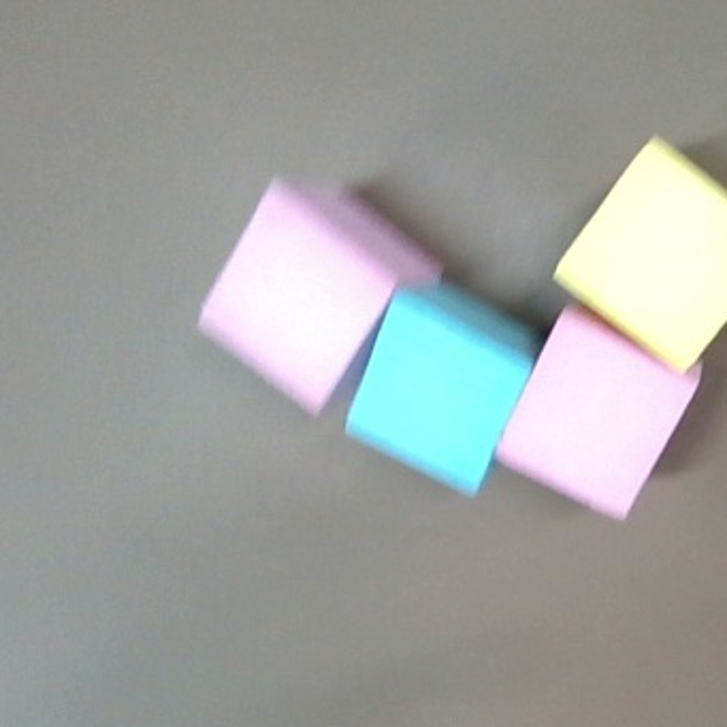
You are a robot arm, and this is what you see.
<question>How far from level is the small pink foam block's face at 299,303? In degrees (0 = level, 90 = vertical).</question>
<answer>1°.</answer>
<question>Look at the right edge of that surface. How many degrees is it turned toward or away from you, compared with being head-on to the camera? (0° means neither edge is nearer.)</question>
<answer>Toward by 25°.</answer>
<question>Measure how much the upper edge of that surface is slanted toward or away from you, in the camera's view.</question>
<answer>Toward by 6°.</answer>
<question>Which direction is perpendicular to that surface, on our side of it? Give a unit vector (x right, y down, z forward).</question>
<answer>[-0.36, 0.16, -0.92]</answer>
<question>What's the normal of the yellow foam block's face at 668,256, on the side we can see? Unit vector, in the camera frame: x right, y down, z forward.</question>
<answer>[-0.37, 0.15, -0.92]</answer>
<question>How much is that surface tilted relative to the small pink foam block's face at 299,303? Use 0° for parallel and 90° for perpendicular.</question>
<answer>1°.</answer>
